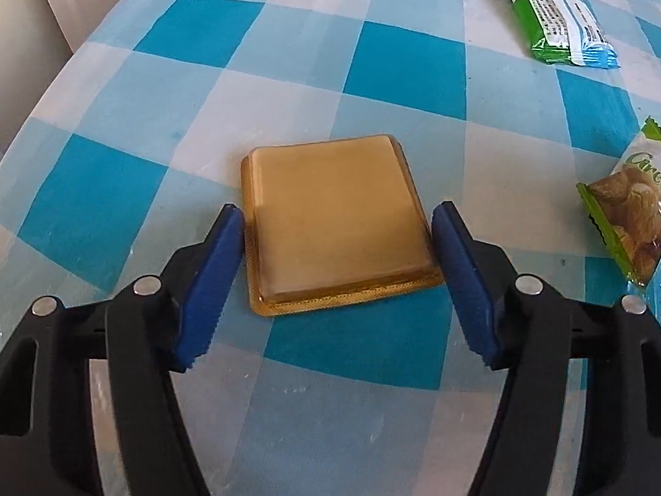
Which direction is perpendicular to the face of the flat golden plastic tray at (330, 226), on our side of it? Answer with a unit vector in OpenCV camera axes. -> (-0.02, -0.36, -0.93)
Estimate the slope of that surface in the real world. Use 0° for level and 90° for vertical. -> 5°
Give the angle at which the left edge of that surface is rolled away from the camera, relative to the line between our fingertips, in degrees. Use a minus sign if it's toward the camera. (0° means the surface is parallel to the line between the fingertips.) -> 1
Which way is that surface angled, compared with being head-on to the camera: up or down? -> up
